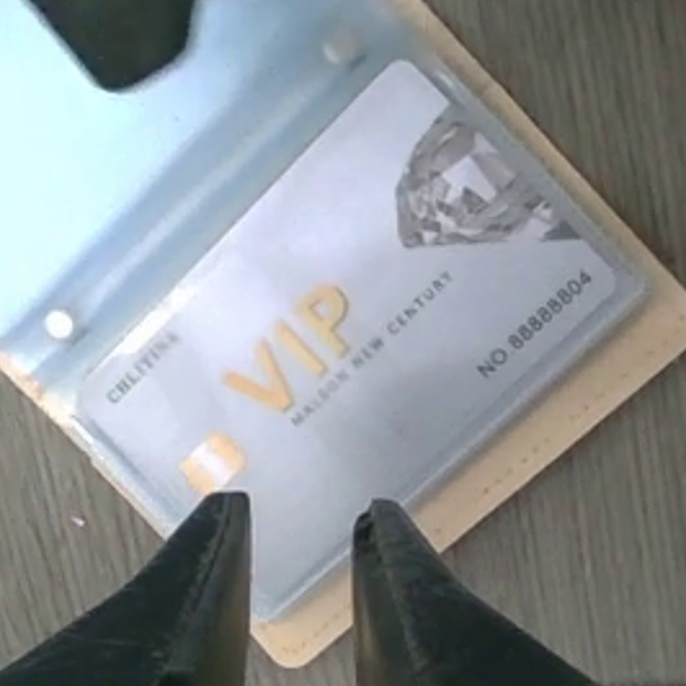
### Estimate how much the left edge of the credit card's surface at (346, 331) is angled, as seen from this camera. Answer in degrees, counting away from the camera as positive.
7

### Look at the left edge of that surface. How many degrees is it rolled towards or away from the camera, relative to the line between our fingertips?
8 degrees away

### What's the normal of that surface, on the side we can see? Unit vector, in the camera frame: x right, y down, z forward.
[-0.12, 0.12, -0.99]

